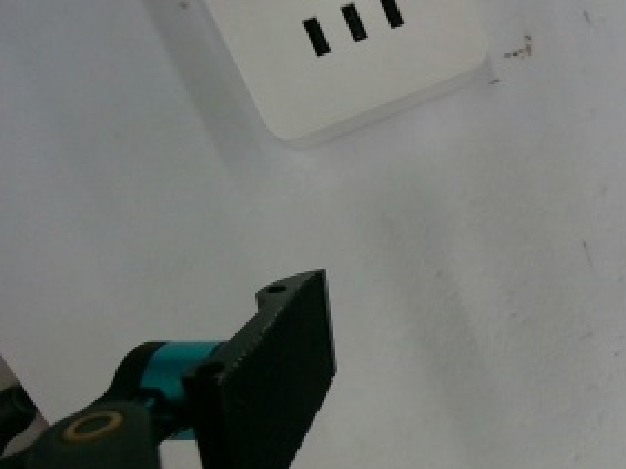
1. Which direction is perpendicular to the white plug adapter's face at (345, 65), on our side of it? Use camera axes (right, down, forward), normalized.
x=-0.11, y=0.05, z=-0.99
